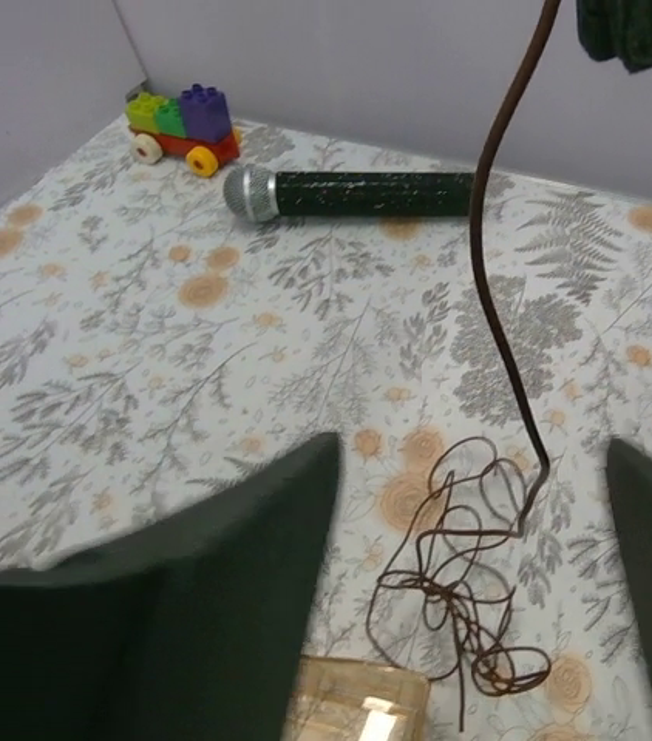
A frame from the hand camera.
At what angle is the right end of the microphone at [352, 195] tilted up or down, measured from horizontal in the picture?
0 degrees.

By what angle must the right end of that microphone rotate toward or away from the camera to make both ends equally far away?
Turn it 3 degrees away from the camera.

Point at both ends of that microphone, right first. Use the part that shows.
[473, 195] and [223, 195]

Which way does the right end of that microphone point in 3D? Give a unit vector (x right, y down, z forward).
(0.99, -0.04, -0.11)

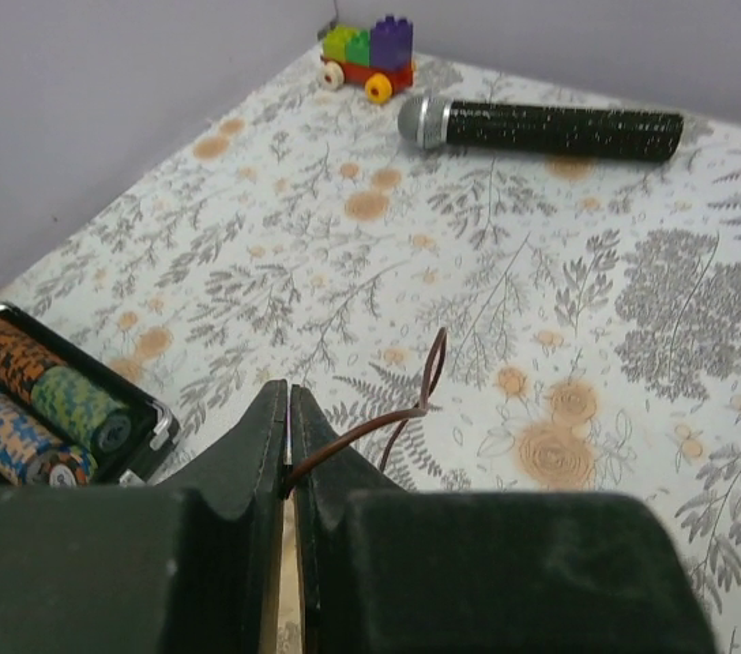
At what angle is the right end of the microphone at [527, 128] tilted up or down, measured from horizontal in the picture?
4 degrees down.

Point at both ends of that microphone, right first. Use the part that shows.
[679, 140] and [398, 119]

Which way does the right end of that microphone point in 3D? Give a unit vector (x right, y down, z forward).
(0.98, 0.17, -0.13)

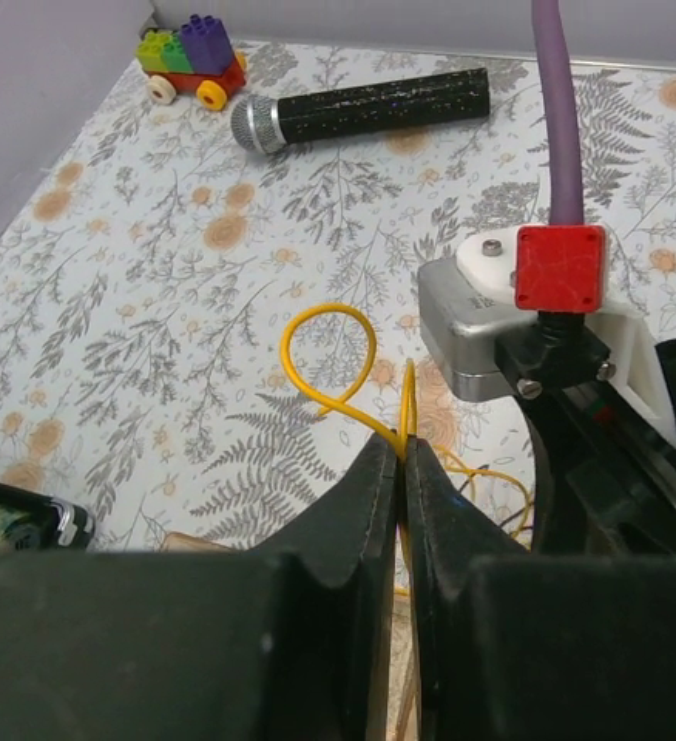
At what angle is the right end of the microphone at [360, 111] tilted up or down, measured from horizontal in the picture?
9 degrees up.

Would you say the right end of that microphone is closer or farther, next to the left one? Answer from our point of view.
Closer.

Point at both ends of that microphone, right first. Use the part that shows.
[488, 91] and [232, 133]

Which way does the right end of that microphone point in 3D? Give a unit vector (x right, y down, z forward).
(0.97, -0.11, -0.23)

